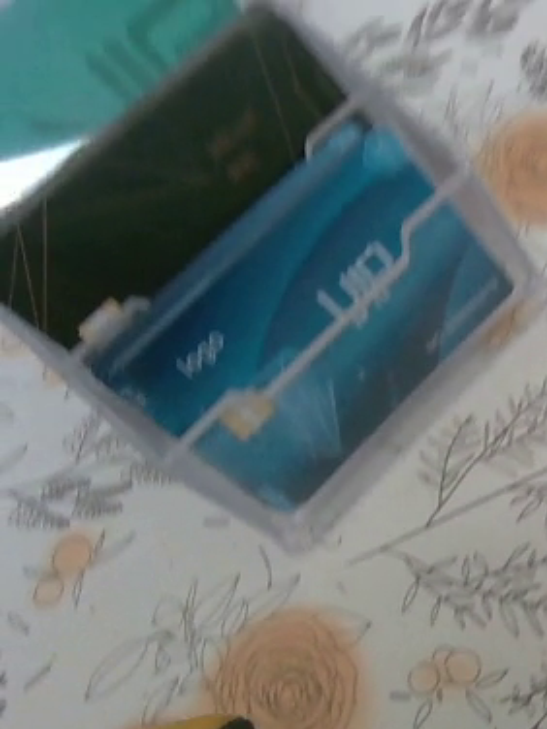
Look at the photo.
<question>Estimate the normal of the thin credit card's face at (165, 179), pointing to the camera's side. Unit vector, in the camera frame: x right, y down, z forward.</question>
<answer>x=-0.01, y=0.06, z=-1.00</answer>
